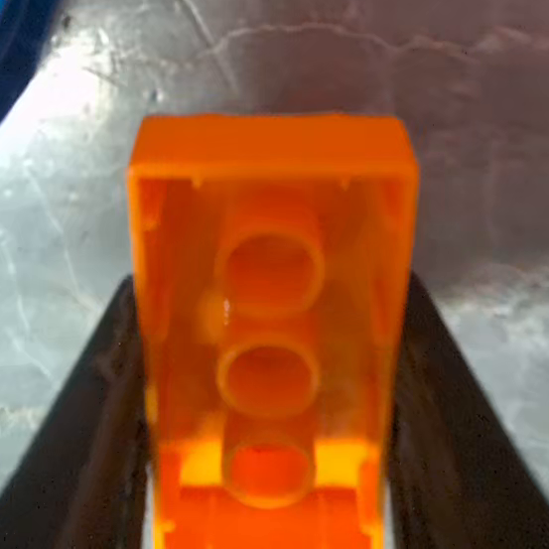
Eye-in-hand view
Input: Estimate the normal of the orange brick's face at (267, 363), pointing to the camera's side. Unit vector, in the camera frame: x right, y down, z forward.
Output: x=-0.01, y=0.62, z=-0.79
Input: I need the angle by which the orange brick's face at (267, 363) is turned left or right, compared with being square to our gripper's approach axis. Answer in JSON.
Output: {"direction": "left", "degrees": 2}
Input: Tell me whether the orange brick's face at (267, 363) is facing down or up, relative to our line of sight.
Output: down
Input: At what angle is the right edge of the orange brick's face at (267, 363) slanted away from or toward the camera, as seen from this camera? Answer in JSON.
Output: {"direction": "toward", "degrees": 2}
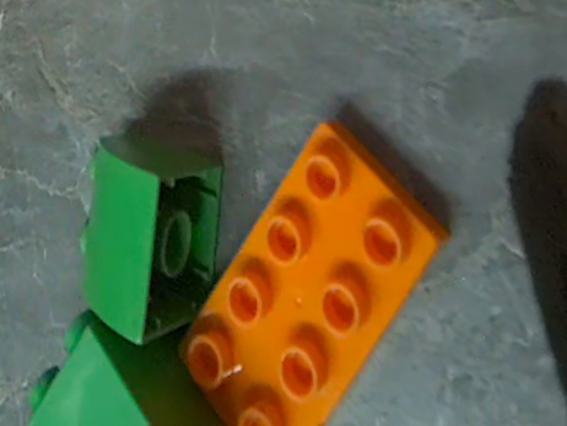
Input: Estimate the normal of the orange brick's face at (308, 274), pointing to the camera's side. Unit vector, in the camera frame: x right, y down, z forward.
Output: x=-0.40, y=0.14, z=-0.91
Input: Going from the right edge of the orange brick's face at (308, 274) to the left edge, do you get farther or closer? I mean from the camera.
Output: farther
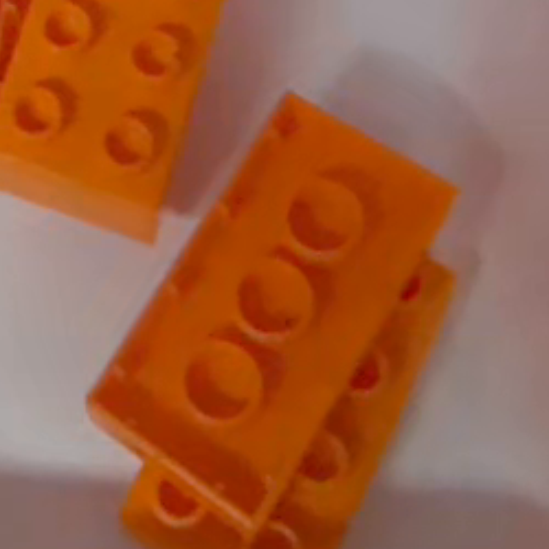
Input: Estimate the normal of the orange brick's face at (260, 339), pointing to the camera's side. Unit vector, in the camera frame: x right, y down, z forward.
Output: x=0.00, y=-0.34, z=-0.94
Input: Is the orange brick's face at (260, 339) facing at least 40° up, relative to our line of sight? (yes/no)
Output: no
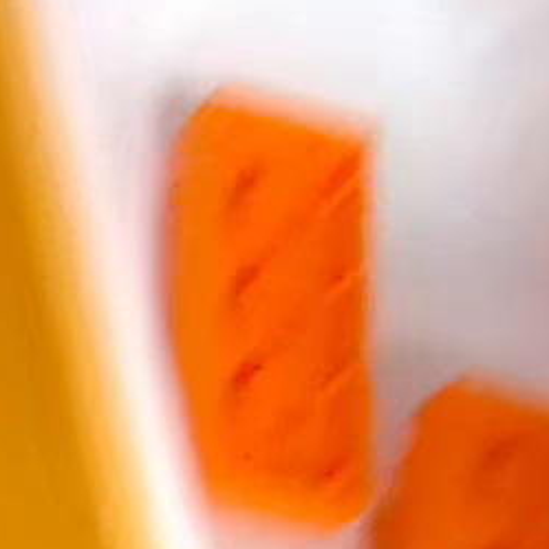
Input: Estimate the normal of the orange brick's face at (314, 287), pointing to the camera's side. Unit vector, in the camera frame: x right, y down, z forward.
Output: x=0.58, y=-0.44, z=-0.69
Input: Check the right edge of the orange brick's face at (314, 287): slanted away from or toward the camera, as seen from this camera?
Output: away
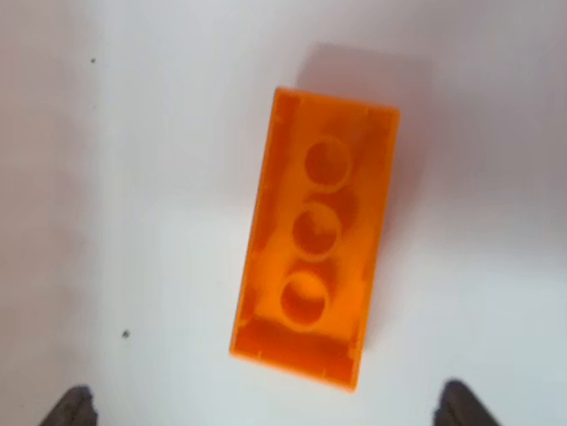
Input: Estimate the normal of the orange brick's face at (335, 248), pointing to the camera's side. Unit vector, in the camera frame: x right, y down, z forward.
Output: x=-0.22, y=0.07, z=-0.97
